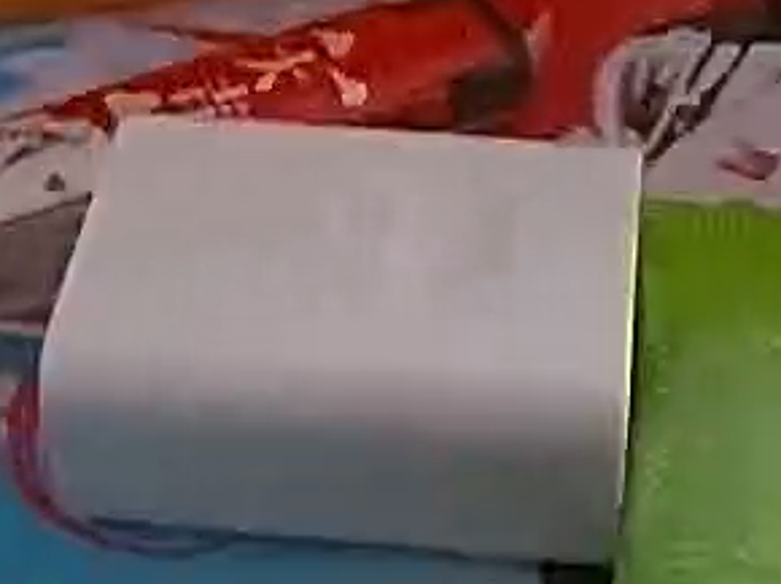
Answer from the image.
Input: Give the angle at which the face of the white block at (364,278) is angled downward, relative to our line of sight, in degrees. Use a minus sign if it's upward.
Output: -45
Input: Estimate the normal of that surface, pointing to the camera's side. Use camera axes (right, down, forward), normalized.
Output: (-0.04, -0.71, -0.71)
